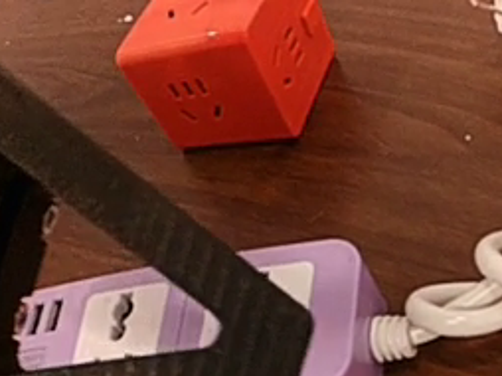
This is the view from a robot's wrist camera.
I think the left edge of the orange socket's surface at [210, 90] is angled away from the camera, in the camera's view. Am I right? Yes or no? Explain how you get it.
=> Normal (right, down, forward): (-0.28, 0.77, -0.57)
Result: Yes.
